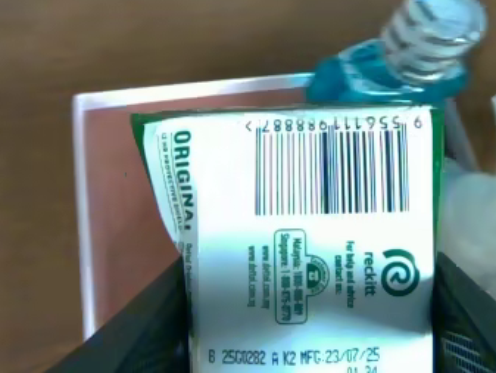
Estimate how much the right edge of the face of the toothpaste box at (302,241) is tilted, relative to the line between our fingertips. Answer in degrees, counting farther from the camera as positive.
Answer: 0
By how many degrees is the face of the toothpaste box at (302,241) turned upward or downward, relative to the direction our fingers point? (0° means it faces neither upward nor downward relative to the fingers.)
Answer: upward by 30°
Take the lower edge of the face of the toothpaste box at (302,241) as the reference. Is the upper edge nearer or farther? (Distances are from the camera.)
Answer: nearer
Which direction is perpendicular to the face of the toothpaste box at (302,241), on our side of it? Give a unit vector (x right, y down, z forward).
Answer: x=-0.14, y=0.09, z=-0.99
